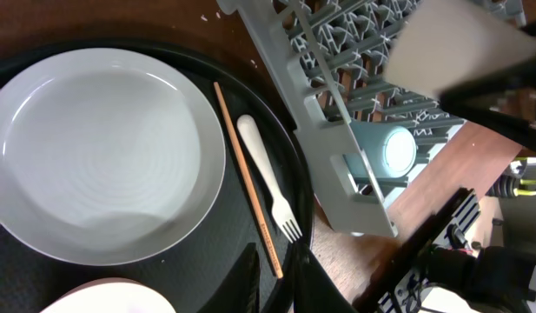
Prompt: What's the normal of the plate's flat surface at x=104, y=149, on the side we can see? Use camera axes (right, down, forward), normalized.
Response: (0.48, -0.01, -0.88)

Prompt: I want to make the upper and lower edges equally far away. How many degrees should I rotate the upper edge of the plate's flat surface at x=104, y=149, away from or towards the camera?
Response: Turn it 2° towards the camera.

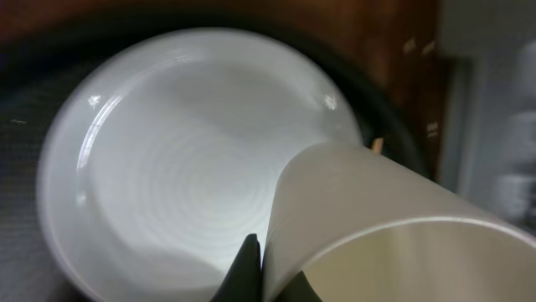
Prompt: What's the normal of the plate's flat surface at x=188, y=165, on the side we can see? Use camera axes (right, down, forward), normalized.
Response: (0.28, 0.23, -0.93)

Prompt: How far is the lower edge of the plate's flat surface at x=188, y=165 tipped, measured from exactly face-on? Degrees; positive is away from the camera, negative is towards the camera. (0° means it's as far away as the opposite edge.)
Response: 17

